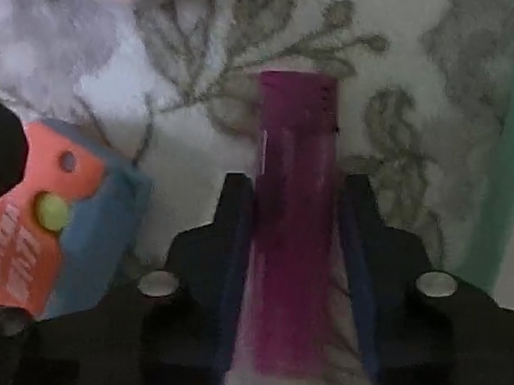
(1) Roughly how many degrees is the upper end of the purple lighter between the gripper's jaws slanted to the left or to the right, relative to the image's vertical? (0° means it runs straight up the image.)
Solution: Right by 2 deg
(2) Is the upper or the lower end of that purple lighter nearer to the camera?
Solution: Upper
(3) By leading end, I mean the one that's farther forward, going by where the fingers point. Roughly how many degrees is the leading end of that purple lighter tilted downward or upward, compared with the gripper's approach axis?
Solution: Up by 67 deg
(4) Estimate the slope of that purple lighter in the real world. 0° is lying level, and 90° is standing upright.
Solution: 1 deg
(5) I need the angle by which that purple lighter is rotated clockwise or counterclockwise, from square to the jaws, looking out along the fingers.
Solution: CW by 2 deg
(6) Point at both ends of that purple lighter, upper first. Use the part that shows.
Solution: (298, 71) and (286, 376)
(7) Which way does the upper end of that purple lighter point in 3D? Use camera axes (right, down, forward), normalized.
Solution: (0.04, -0.99, -0.14)
